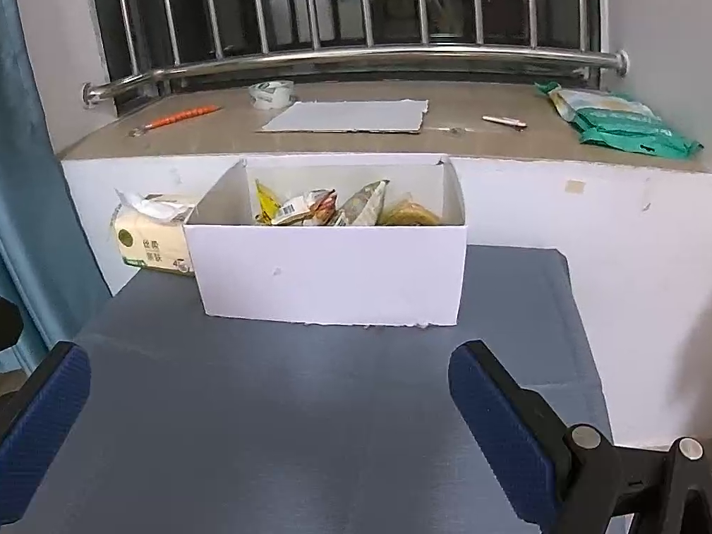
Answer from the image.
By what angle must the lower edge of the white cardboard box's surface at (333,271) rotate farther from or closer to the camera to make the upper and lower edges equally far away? Turn it closer to the camera by 35 deg.
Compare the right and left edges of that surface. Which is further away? Left.
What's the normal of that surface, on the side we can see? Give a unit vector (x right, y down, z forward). x=-0.07, y=0.56, z=-0.82
